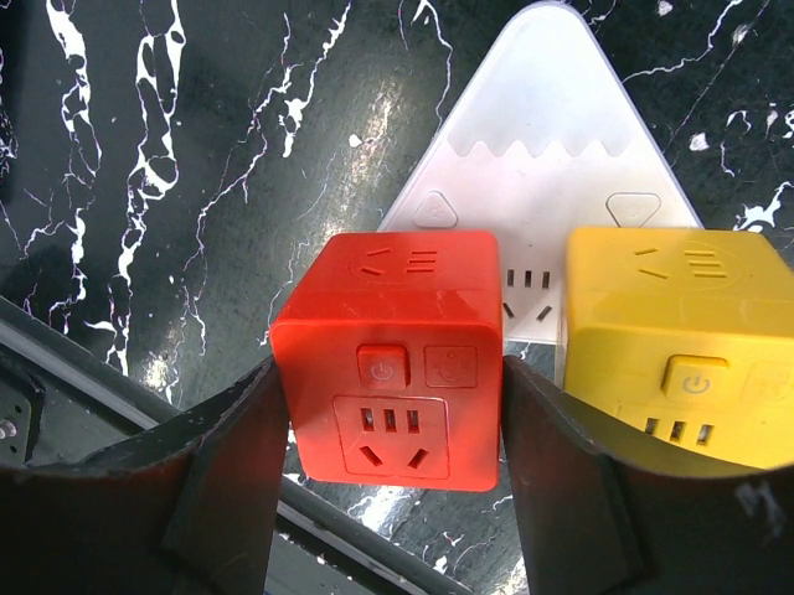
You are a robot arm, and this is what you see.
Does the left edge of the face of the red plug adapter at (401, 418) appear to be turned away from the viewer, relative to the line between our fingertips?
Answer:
yep
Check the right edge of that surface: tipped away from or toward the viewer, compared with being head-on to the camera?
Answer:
toward
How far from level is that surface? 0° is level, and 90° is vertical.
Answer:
10°
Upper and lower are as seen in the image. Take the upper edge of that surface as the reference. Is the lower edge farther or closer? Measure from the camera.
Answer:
farther
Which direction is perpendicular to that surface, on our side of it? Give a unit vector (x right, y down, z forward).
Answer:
x=-0.15, y=0.42, z=-0.90
